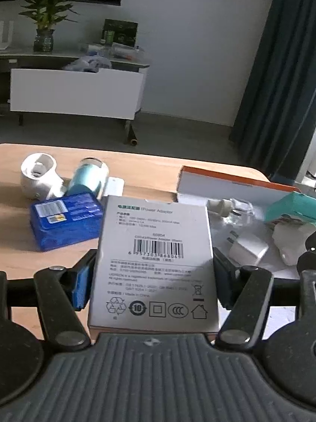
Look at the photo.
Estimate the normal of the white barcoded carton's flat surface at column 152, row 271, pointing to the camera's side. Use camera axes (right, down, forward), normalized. x=0.12, y=-0.62, z=-0.78
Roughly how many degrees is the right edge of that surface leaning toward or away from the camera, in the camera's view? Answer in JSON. {"direction": "away", "degrees": 7}
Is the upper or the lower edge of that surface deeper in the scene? The upper edge.
